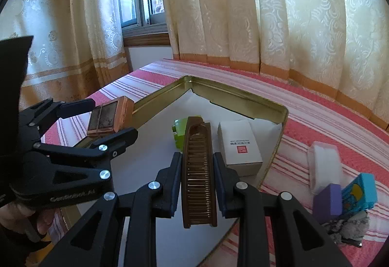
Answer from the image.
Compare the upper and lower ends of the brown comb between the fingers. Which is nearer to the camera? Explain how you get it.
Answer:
Ends: upper (196, 116); lower (199, 228)
Axis, lower to upper (right, down, forward): x=0.00, y=-0.75, z=0.66
Result: Lower
